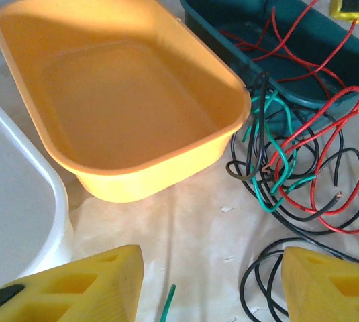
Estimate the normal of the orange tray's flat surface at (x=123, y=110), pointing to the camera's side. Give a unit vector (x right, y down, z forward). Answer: x=0.05, y=-0.57, z=-0.82
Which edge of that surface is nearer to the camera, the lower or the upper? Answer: the lower edge
